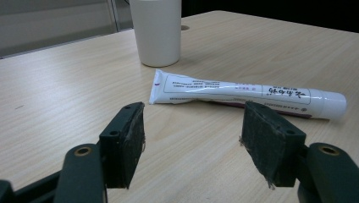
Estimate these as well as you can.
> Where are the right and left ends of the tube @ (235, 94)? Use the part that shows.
(346, 105) and (150, 85)
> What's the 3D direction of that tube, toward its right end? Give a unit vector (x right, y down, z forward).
x=0.96, y=0.12, z=-0.24
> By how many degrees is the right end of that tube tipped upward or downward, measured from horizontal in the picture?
down by 6 deg
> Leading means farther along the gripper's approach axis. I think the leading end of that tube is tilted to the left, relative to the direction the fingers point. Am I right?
yes
